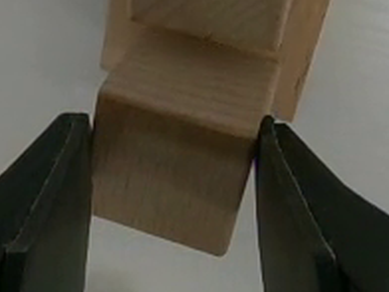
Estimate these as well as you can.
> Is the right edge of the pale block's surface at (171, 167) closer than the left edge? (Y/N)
Y
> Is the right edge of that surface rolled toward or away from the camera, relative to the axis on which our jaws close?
Toward the camera
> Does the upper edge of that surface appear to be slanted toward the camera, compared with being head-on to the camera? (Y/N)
Y
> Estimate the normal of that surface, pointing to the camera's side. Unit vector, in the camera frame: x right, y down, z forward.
[-0.24, 0.56, -0.79]
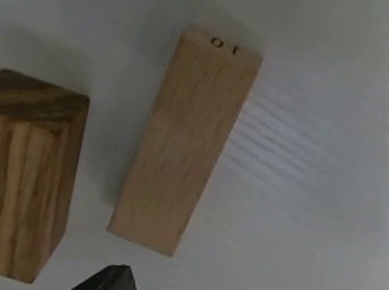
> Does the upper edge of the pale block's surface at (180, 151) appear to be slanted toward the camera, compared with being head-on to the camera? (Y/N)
Y
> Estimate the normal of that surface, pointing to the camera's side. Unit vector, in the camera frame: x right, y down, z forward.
[-0.16, 0.45, -0.88]
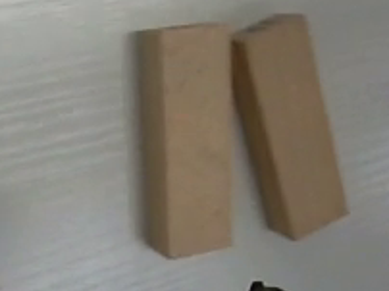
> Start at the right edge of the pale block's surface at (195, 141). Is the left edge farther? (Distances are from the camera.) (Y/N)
N
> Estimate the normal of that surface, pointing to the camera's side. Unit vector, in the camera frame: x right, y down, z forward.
[0.47, 0.17, -0.86]
